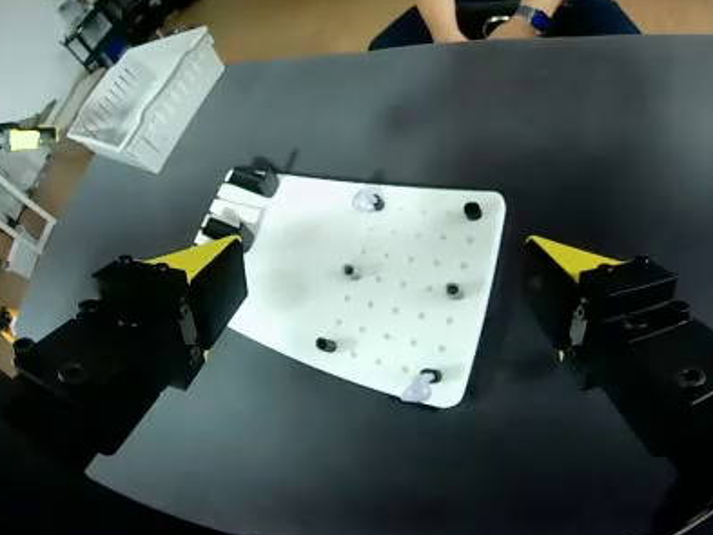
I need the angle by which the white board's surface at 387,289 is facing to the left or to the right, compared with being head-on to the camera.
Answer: to the left by 23°
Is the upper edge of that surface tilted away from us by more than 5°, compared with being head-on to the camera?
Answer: yes
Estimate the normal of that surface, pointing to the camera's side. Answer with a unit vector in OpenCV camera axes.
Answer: (-0.44, -0.32, -0.84)
